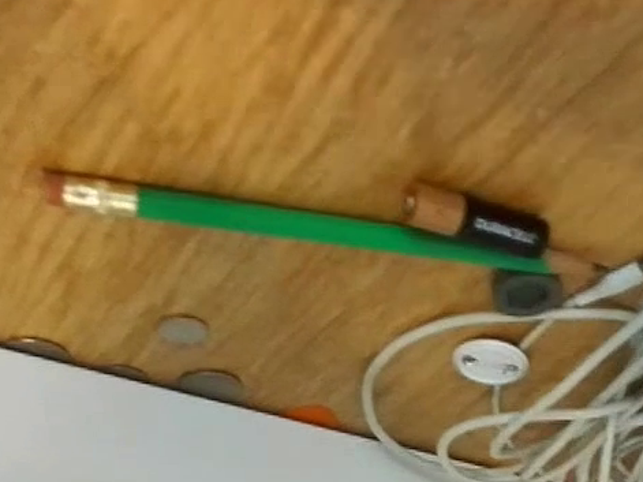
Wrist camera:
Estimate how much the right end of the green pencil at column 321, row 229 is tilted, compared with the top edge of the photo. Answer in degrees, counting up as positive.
-9
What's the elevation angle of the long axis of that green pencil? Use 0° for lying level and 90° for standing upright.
1°
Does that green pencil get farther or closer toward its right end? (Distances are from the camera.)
Farther
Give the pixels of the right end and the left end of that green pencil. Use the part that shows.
column 561, row 267 and column 44, row 184
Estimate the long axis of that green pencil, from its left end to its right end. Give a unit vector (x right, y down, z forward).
[0.98, 0.12, 0.14]
